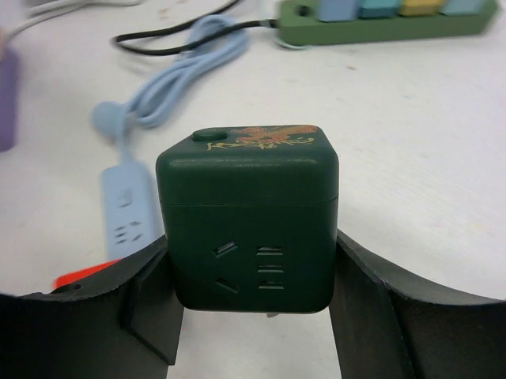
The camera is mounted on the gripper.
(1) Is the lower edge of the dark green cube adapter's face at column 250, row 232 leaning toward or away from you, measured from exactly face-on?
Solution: away
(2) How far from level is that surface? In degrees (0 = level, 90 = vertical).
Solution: 42°
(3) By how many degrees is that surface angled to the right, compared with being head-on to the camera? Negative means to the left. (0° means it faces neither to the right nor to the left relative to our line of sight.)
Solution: -10
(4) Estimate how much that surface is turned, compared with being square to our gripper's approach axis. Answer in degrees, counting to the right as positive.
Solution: -8
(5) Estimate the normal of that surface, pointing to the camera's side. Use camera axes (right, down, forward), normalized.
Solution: x=-0.14, y=0.34, z=-0.93
